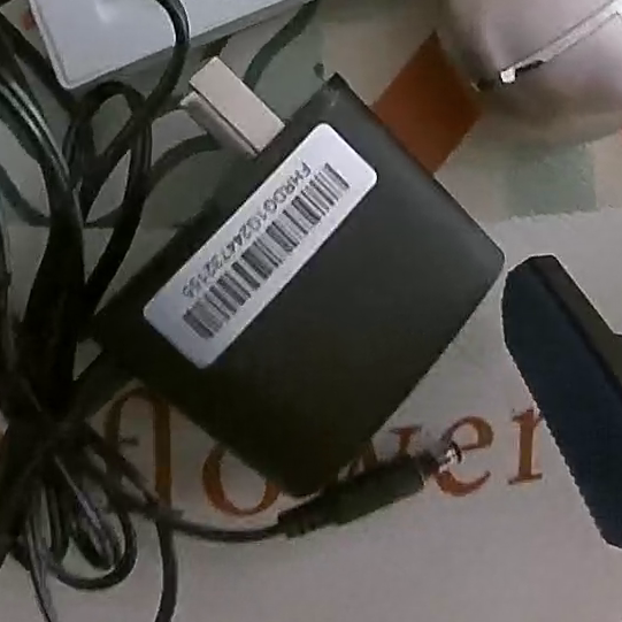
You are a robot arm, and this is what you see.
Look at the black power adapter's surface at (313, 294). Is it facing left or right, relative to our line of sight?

Right.

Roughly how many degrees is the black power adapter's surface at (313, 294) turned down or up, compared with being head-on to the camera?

4 deg down.

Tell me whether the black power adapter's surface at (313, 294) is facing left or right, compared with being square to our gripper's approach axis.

Right.

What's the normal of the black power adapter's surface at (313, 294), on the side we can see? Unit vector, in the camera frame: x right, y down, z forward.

x=0.33, y=0.09, z=-0.94

